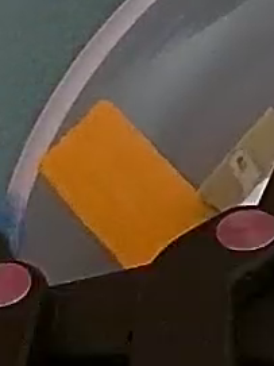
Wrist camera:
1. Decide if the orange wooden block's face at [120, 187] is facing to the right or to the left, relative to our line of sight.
Left.
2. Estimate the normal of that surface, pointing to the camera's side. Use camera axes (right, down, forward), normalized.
(-0.21, -0.10, -0.97)
